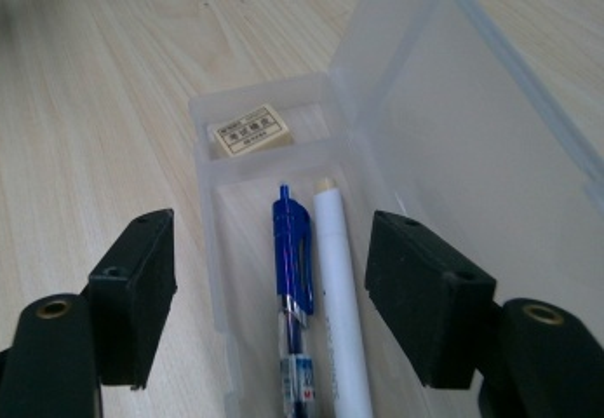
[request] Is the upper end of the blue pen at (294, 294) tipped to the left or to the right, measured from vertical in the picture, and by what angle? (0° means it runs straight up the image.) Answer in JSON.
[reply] {"direction": "left", "degrees": 1}
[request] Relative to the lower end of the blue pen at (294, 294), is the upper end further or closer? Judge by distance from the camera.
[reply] further
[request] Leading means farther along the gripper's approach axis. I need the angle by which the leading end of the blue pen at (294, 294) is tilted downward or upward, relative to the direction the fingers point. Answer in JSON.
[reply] {"direction": "up", "degrees": 43}
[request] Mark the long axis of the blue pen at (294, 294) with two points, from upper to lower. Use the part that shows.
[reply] (291, 184) and (297, 417)
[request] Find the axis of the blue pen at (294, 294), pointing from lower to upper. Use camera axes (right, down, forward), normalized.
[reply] x=-0.04, y=-0.87, z=0.49
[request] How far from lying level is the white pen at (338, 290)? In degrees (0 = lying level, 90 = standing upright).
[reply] 0°
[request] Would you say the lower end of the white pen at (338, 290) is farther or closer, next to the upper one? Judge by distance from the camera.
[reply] closer
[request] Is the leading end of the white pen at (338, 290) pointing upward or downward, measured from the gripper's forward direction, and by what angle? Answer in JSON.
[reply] {"direction": "up", "degrees": 43}
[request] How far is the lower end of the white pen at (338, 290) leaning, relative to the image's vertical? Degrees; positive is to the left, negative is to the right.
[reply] -8
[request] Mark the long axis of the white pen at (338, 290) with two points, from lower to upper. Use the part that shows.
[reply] (355, 417) and (323, 178)
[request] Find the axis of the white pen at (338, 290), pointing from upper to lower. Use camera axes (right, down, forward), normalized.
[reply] x=0.09, y=0.88, z=-0.47
